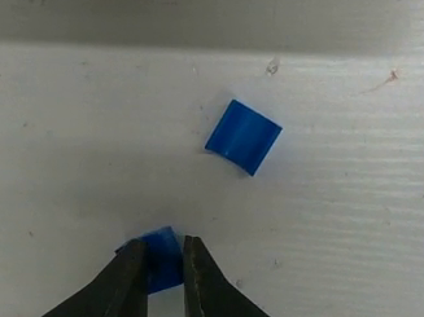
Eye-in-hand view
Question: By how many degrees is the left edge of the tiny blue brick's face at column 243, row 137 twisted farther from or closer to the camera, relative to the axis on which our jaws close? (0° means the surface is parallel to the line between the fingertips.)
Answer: 13 degrees farther

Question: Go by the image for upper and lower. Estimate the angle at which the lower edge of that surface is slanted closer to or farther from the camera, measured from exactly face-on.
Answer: 0 degrees

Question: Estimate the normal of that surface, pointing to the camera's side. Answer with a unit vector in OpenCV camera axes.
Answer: x=-0.17, y=0.04, z=-0.98

